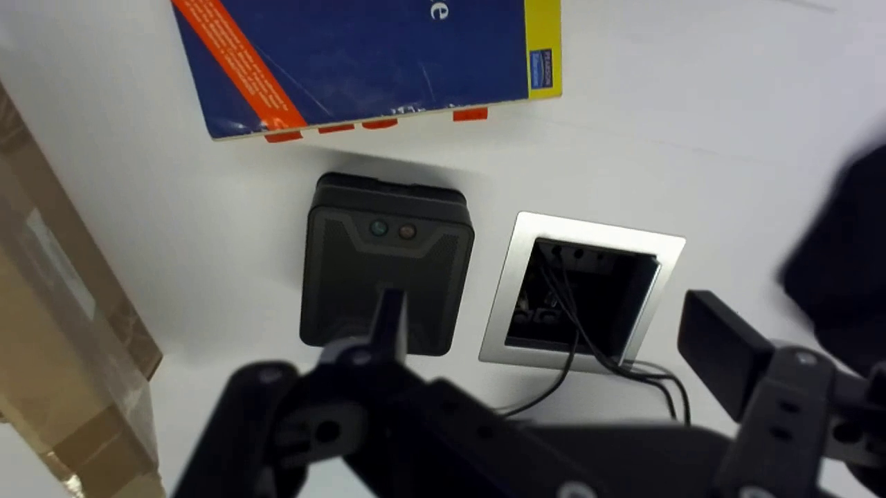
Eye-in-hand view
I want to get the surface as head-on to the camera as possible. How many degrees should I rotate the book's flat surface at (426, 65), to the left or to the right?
turn it 2 deg to the left
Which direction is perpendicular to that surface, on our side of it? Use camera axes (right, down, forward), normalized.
[0.07, 0.37, -0.93]
